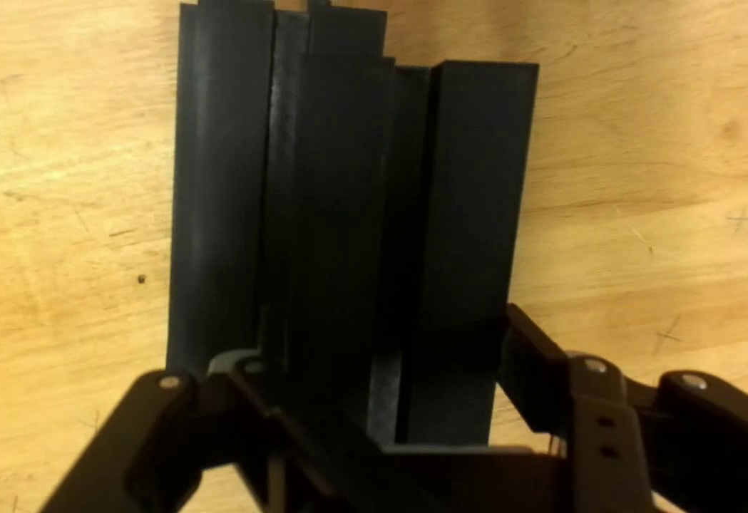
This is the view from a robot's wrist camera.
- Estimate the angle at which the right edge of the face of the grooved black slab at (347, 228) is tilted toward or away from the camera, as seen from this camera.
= away from the camera by 13 degrees
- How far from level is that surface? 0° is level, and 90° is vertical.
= 6 degrees
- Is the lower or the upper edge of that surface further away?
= the lower edge
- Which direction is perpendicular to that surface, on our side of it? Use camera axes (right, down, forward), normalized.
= (0.26, 0.19, -0.95)
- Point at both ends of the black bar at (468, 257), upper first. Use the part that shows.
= (485, 60) and (451, 450)
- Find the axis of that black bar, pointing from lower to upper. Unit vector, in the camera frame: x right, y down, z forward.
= (0.05, -0.98, -0.19)
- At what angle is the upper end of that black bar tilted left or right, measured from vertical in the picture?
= right by 5 degrees
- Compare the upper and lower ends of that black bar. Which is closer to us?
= the upper end
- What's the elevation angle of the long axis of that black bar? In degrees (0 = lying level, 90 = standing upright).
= 1 degree
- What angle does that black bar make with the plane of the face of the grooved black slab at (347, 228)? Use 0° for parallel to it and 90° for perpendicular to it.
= 0 degrees
